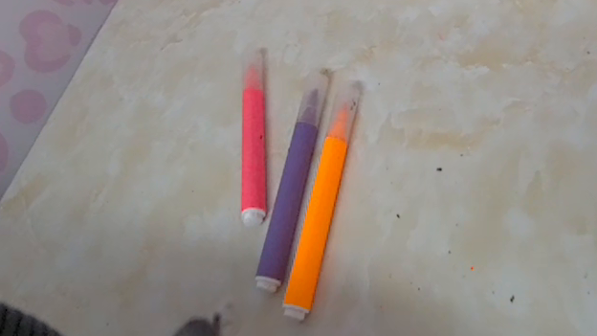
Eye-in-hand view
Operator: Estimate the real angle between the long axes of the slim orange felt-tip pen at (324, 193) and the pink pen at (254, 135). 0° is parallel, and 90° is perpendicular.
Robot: 23°
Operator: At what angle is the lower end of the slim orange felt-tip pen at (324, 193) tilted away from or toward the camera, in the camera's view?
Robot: 19° toward
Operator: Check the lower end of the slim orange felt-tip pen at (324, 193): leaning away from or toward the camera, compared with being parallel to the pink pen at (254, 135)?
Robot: away
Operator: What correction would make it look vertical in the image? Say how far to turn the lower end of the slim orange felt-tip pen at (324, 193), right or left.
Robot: turn it 14° right
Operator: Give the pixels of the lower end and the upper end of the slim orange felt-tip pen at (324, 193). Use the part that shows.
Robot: (293, 319) and (352, 80)
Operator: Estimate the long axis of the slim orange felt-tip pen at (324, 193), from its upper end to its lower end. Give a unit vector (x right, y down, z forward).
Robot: x=-0.25, y=0.91, z=-0.34
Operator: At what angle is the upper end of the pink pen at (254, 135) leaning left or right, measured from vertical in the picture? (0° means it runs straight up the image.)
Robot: 0°
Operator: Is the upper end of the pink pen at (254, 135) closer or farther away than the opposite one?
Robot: farther away
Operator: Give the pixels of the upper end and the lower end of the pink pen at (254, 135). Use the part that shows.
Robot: (254, 50) and (253, 225)
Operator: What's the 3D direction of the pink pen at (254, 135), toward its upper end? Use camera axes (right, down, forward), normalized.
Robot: x=-0.07, y=-0.82, z=0.57
